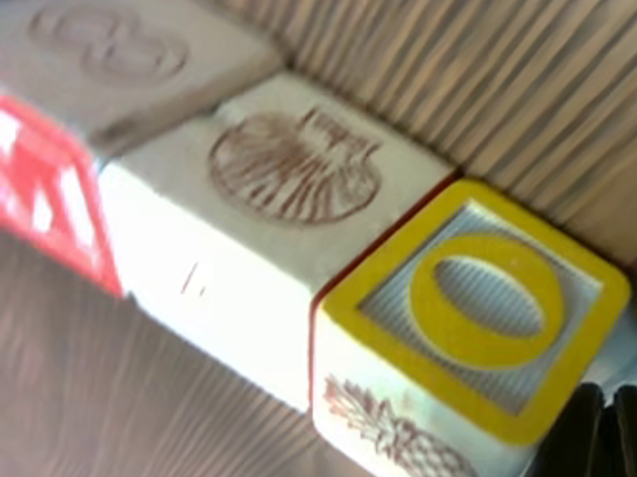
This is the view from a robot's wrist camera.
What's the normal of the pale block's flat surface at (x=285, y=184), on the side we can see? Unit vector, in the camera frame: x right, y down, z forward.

(0.04, -0.55, -0.84)

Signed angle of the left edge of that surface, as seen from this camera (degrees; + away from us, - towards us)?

-1

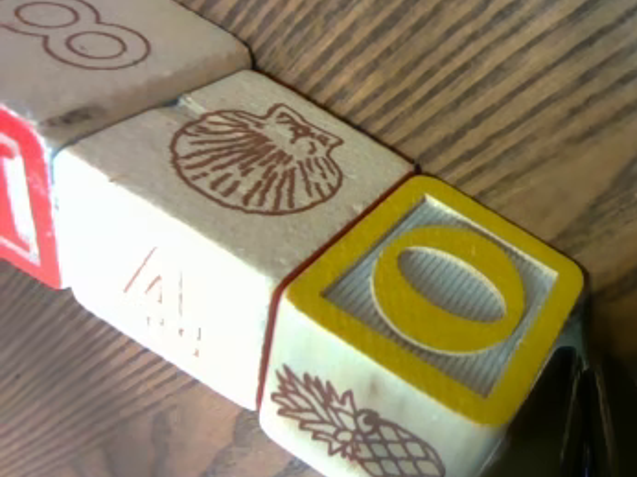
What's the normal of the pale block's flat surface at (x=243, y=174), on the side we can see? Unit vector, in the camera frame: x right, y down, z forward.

(0.06, -0.62, -0.78)

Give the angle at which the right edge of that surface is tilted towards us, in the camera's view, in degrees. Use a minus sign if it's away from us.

0

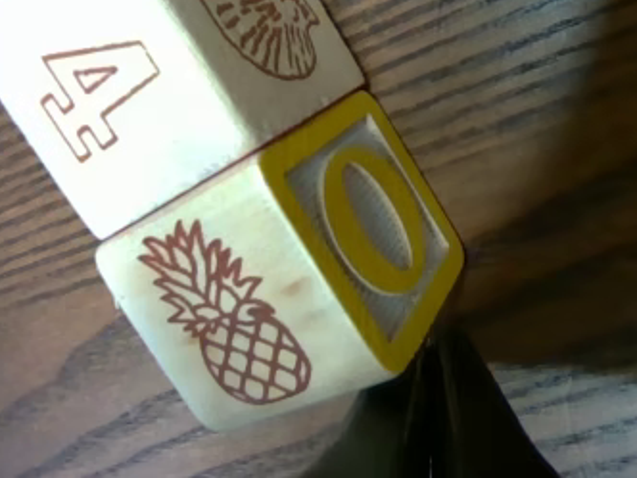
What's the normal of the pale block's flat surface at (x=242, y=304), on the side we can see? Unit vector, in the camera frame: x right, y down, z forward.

(-0.44, 0.43, -0.78)

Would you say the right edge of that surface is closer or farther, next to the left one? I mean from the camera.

Closer

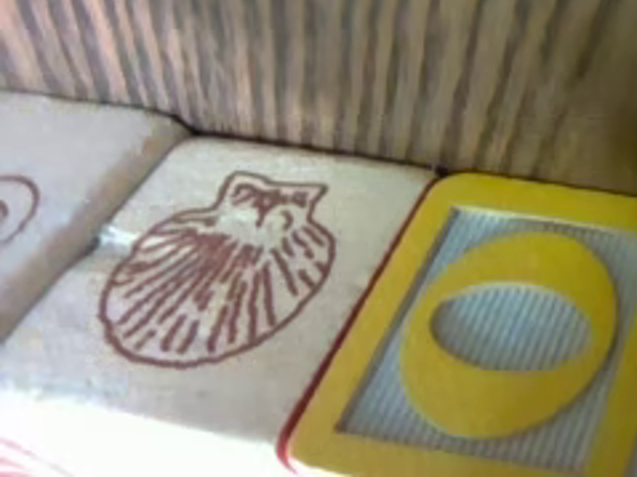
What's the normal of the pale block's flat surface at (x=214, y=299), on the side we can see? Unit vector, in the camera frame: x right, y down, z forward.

(-0.42, -0.49, -0.77)

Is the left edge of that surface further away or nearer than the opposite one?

Further away

